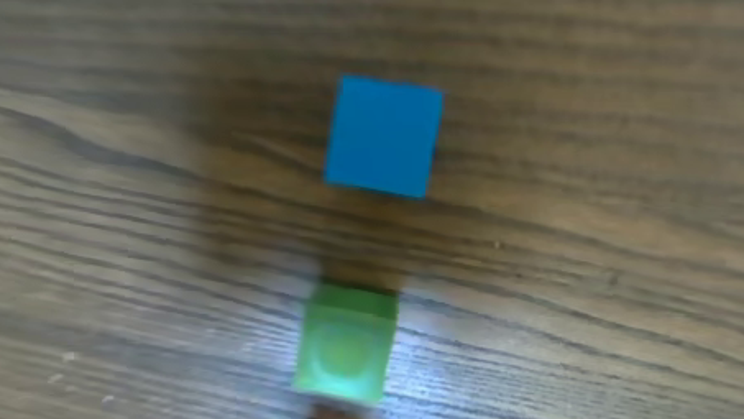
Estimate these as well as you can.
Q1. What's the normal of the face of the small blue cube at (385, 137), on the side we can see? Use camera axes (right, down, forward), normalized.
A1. x=-0.07, y=0.06, z=-1.00

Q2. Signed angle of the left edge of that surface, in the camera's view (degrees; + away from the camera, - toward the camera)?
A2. 3

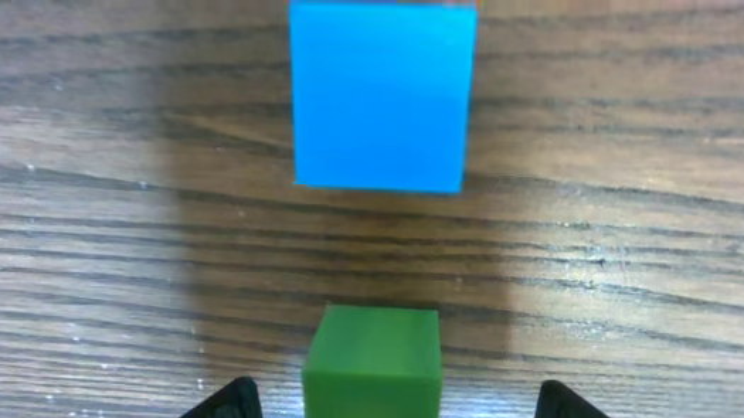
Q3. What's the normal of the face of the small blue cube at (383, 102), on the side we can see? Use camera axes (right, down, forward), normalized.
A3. x=-0.12, y=0.22, z=-0.97

